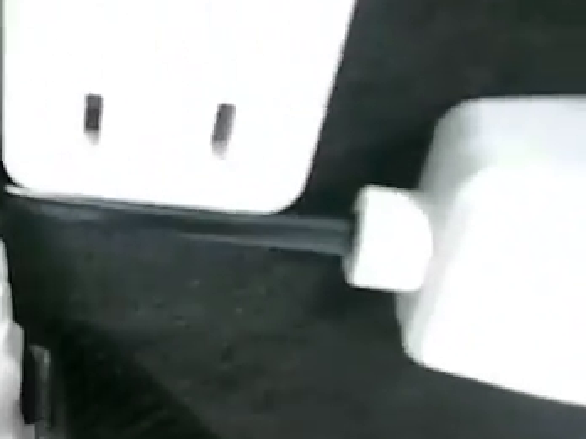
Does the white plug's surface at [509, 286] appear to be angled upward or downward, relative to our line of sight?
downward

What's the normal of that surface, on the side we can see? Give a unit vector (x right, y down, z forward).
(-0.01, 0.51, -0.86)

